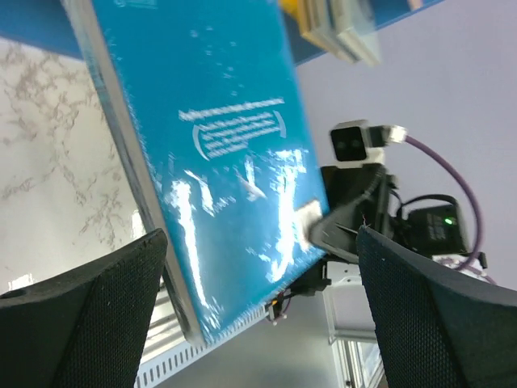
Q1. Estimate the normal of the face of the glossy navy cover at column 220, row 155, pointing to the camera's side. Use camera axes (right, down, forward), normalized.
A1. x=0.67, y=-0.08, z=-0.73

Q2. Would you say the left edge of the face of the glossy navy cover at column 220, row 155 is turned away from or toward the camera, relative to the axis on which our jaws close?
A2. toward the camera

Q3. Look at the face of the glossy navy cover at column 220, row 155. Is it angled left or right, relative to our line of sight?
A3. right

